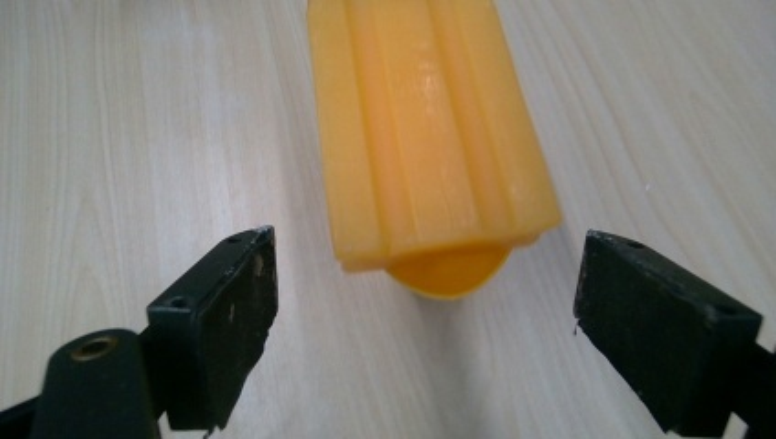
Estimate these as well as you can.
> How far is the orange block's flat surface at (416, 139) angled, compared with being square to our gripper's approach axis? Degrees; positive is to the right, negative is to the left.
-1
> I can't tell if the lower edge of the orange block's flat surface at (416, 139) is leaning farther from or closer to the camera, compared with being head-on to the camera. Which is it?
Closer.
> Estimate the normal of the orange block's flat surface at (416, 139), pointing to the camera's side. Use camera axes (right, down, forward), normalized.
(0.00, -0.28, -0.96)
